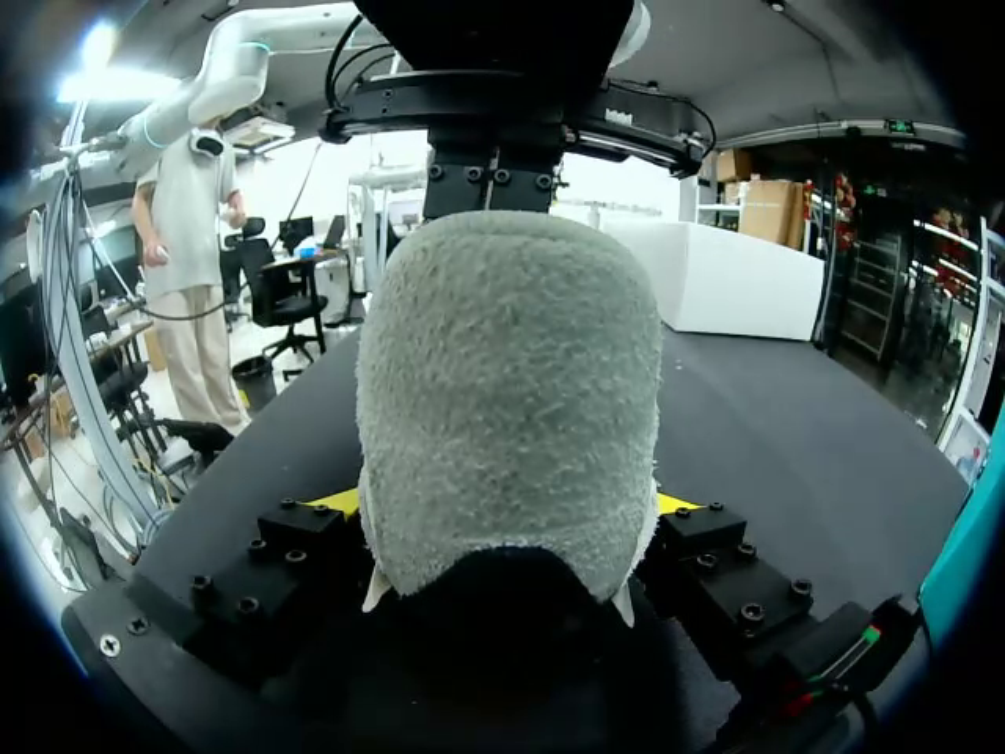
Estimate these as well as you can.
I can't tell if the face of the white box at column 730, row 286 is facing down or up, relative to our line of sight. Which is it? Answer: Down.
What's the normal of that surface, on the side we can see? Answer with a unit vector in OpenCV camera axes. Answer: x=0.00, y=0.47, z=-0.88
